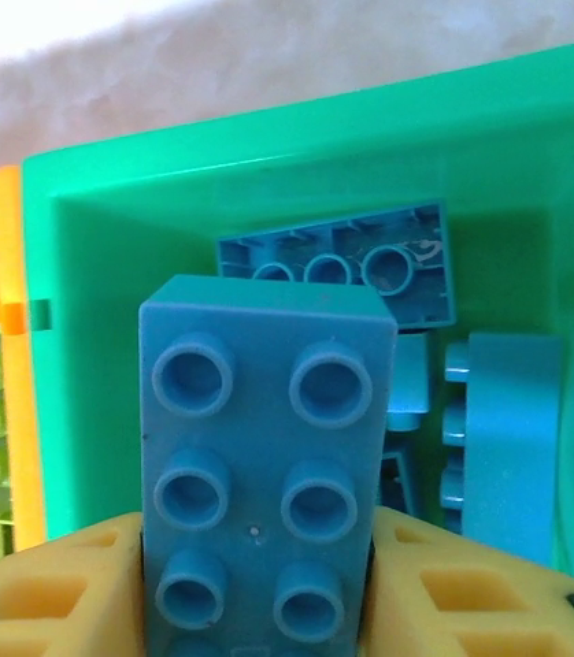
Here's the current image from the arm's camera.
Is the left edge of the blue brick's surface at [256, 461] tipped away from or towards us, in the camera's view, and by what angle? Away from us by 4°
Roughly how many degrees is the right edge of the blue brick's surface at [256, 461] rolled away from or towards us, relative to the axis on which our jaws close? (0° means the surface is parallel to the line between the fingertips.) Towards us by 5°
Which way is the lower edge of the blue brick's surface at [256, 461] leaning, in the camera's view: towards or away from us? Away from us
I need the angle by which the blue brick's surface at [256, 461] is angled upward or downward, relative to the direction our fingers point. Upward by 11°
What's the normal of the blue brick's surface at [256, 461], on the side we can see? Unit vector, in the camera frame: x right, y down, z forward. x=-0.01, y=0.24, z=-0.97
